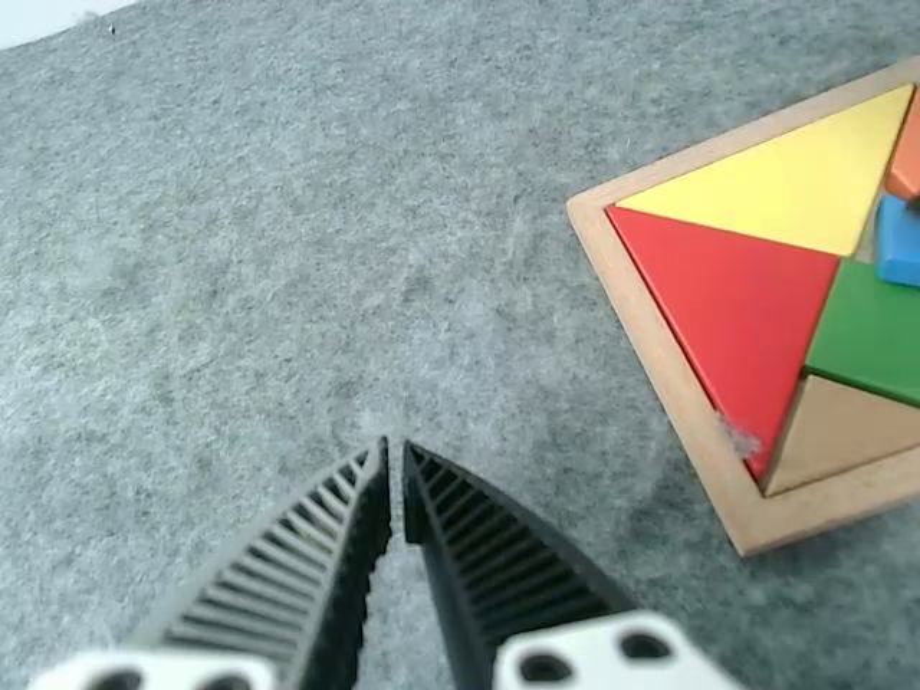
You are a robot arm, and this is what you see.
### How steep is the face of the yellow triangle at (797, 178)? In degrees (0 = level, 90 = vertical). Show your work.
Normal (right, down, forward): (-0.28, -0.48, -0.83)
Up: (-0.29, -0.47, -0.83)
Result: 1°

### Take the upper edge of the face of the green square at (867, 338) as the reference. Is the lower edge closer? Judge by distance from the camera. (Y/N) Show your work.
Normal (right, down, forward): (-0.28, -0.47, -0.84)
Result: Y

